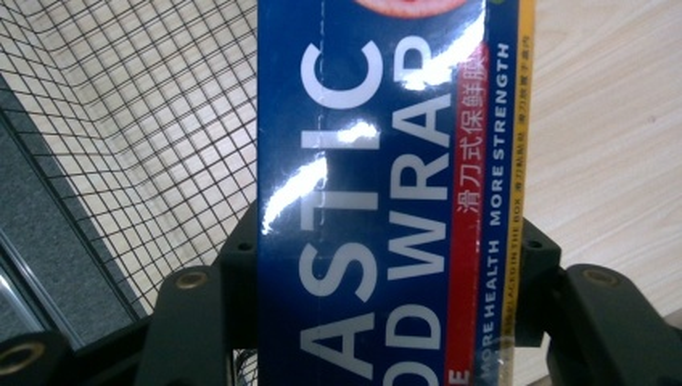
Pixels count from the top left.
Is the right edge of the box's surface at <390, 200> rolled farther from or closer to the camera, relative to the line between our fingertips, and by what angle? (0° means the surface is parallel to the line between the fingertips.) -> Closer by 2 deg
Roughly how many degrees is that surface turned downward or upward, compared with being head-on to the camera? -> Down by 8 deg
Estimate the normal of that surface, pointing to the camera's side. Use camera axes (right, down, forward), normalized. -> x=-0.03, y=0.12, z=-0.99
